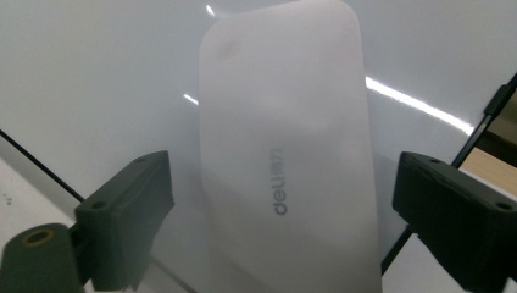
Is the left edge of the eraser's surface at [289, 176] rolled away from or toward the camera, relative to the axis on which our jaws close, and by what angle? 14 degrees away from the camera
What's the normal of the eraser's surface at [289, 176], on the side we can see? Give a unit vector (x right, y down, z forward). x=-0.24, y=0.01, z=-0.97
